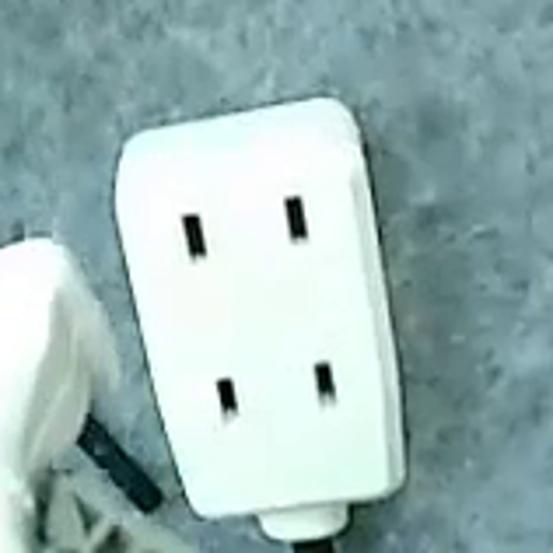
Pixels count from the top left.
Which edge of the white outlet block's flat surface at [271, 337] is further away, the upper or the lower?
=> Lower.
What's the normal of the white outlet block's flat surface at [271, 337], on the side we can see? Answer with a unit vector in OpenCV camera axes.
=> x=0.04, y=0.32, z=-0.95
